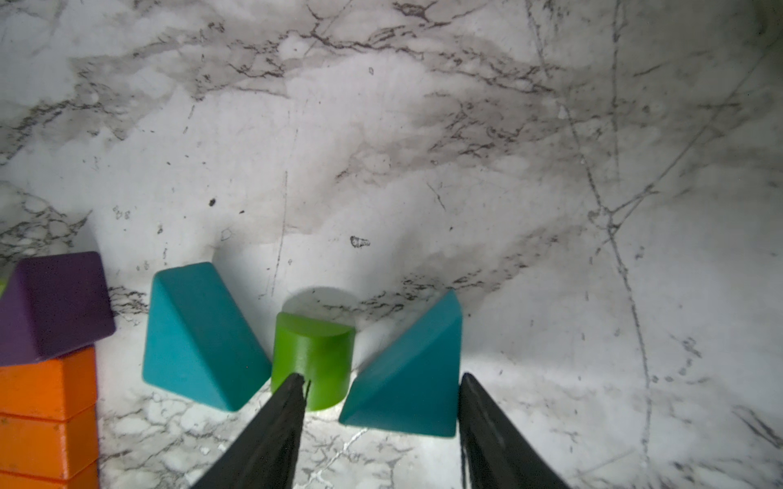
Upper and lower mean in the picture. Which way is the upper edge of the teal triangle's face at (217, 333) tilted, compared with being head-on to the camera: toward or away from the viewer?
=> Away from the viewer
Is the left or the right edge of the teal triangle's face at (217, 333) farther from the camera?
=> The right edge
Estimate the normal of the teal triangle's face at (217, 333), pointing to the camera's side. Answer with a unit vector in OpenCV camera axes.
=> (0.83, -0.54, -0.17)
